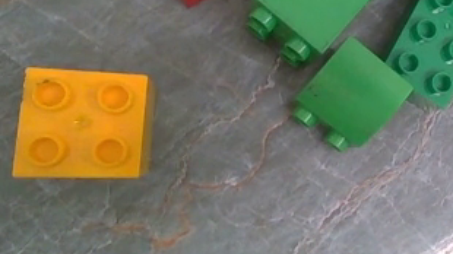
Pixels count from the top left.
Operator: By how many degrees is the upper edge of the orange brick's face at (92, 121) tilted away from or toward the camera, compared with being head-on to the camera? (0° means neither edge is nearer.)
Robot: 1 deg away
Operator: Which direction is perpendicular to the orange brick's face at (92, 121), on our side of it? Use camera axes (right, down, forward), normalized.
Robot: x=0.03, y=-0.01, z=-1.00
